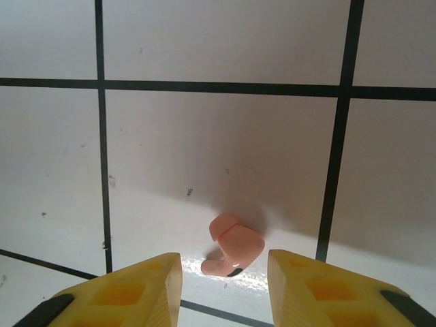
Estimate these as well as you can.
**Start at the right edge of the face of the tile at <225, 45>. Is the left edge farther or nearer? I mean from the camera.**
farther

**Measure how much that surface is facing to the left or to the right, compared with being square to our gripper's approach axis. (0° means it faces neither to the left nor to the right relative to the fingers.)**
left by 18°

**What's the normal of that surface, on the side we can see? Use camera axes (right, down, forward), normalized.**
(-0.30, 0.18, -0.94)

